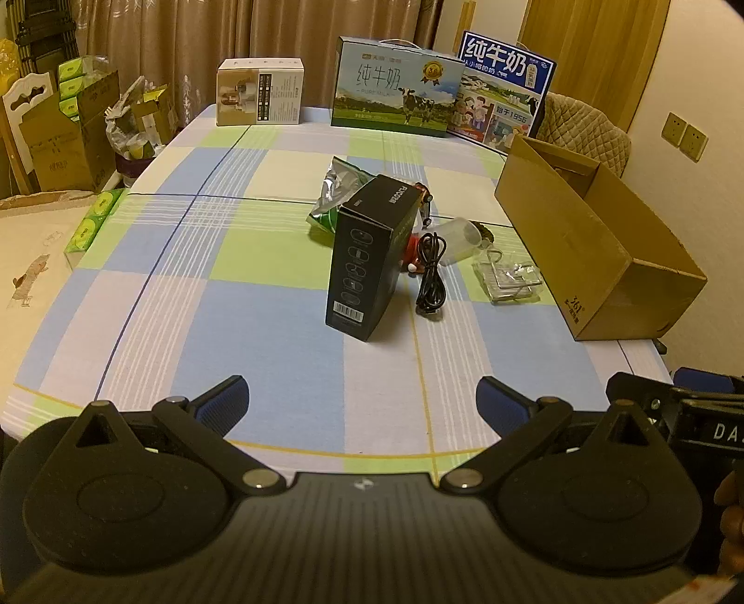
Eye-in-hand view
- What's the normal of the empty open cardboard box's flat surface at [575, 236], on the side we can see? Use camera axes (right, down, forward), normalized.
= [-0.99, -0.03, -0.13]
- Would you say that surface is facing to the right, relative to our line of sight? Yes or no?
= no
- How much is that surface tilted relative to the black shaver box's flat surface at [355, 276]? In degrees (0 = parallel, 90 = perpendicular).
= 64 degrees
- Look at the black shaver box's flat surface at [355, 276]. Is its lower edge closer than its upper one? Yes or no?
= no
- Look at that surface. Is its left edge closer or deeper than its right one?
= deeper
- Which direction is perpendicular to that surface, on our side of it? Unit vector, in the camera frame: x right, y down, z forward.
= [-0.37, 0.61, -0.70]
